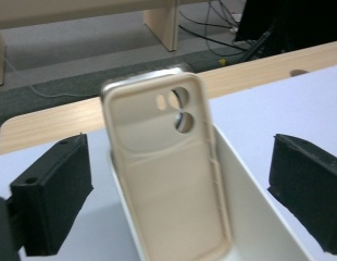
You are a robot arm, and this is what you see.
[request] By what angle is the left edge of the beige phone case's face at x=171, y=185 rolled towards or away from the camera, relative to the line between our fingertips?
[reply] 17° towards
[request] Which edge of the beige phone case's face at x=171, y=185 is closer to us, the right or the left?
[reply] Left
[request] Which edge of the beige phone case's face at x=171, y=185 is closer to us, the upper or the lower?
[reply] Upper
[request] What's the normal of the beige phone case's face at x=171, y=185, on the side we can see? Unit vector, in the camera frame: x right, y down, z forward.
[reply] x=0.32, y=0.14, z=-0.94
